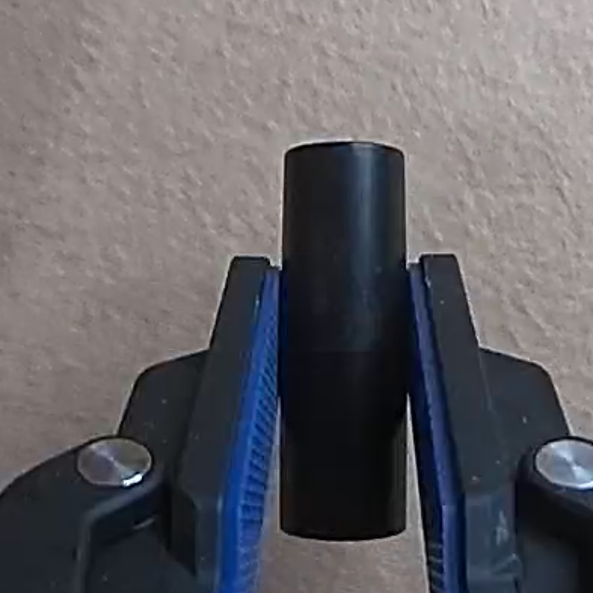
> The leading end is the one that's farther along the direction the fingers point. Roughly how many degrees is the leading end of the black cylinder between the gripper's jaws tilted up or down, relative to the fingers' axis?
up by 60°
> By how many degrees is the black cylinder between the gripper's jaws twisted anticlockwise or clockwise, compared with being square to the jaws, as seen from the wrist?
anticlockwise by 2°
